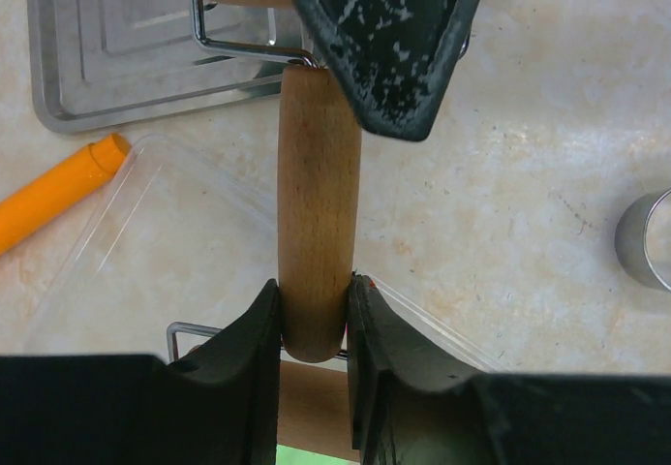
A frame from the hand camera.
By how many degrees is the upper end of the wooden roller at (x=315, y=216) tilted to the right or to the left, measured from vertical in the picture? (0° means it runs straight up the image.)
right by 1°
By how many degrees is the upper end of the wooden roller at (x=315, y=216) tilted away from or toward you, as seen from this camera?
toward by 22°
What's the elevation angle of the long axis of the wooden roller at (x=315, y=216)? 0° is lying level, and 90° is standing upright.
23°
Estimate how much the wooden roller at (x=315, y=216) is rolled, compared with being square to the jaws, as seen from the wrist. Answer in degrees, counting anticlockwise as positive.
-1
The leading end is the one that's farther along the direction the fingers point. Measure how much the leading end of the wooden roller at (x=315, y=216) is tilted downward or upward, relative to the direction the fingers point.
up by 62°
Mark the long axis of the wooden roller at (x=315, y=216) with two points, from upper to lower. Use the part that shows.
(x=318, y=66) and (x=313, y=361)
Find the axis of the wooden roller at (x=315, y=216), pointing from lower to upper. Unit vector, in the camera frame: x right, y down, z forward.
(0.03, -0.93, -0.37)
